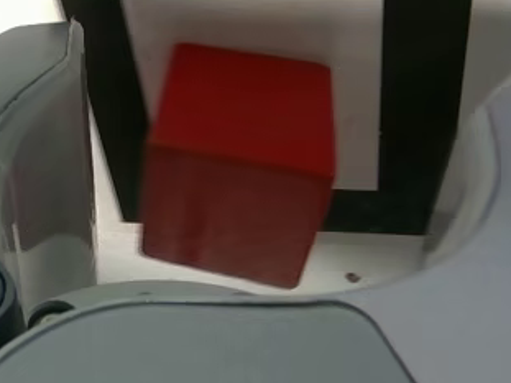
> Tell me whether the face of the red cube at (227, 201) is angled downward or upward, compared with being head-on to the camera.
down
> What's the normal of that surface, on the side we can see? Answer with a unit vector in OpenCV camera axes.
x=-0.12, y=0.69, z=-0.71
